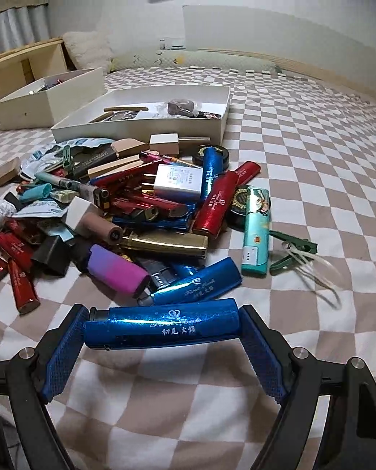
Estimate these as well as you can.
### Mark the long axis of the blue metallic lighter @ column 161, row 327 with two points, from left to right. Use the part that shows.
column 83, row 329 and column 239, row 317

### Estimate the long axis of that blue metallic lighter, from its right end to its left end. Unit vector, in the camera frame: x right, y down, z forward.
x=-0.98, y=0.05, z=-0.19

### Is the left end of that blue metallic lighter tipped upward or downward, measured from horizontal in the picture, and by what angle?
5 degrees down

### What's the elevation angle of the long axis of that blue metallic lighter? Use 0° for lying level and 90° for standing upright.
7 degrees

